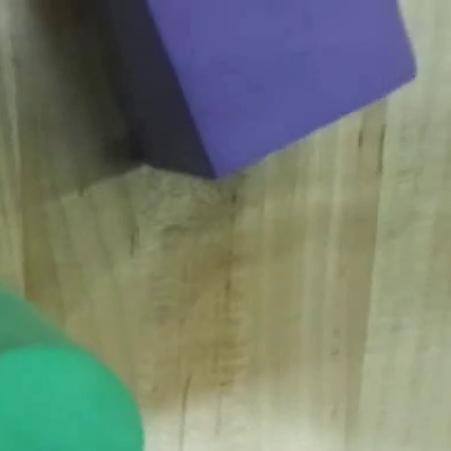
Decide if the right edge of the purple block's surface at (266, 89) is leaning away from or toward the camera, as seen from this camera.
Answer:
Away
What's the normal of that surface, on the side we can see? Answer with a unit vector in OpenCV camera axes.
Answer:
[0.37, 0.16, -0.91]
